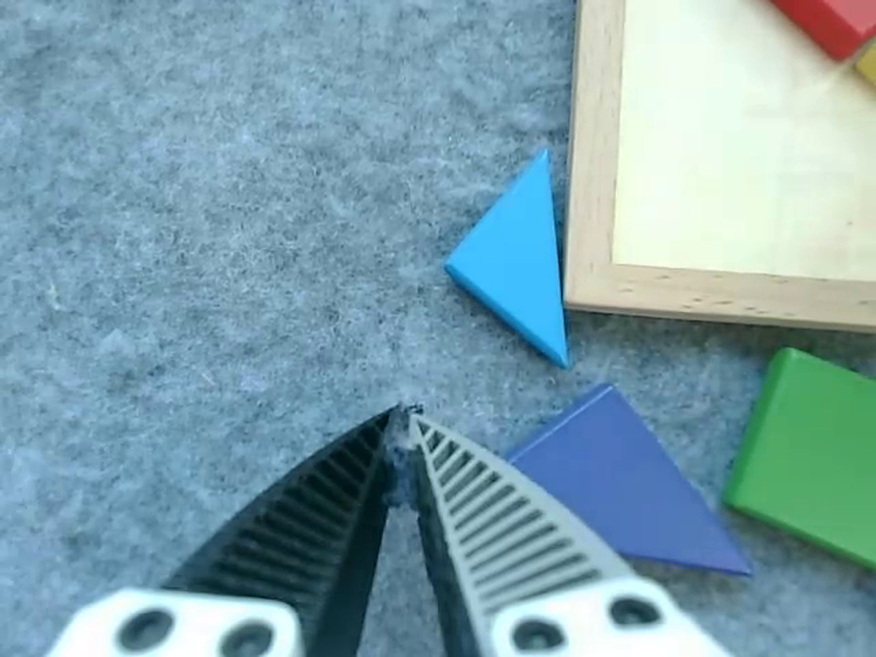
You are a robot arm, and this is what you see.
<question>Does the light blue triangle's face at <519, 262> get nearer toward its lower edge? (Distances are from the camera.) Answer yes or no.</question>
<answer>Yes.</answer>
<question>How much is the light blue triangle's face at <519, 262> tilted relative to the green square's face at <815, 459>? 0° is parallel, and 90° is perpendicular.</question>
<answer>3°.</answer>
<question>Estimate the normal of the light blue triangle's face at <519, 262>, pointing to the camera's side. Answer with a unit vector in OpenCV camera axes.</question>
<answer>x=-0.09, y=-0.14, z=-0.99</answer>
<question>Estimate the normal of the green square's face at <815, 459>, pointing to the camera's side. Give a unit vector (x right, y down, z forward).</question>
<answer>x=-0.13, y=-0.18, z=-0.98</answer>
